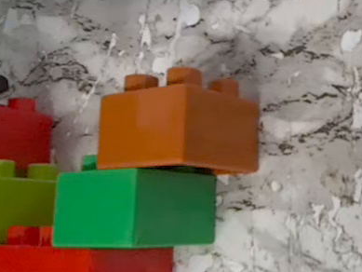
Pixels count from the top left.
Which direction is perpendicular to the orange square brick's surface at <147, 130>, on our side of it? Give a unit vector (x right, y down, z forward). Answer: x=-0.65, y=-0.07, z=-0.76
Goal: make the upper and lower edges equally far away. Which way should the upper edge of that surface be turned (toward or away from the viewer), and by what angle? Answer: turn it toward the viewer by 6 degrees
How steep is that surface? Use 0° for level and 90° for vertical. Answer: 4 degrees
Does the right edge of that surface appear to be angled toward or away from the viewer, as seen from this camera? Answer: toward
